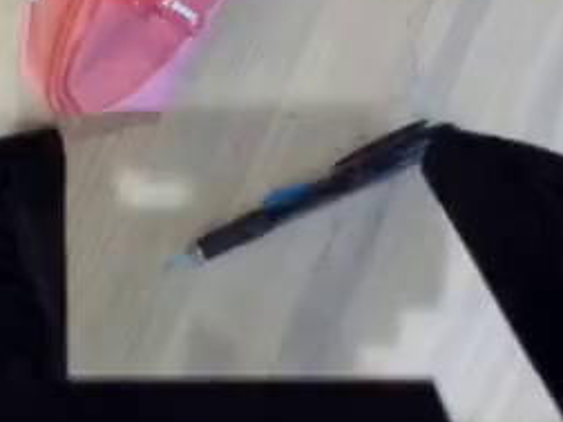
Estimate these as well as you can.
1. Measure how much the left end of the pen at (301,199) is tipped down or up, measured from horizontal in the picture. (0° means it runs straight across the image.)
down by 28°
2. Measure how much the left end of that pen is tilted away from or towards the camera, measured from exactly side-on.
towards by 8°
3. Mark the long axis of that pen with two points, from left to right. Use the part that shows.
(173,265) and (438,128)
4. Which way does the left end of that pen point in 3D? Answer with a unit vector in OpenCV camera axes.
(-0.87, 0.48, -0.11)
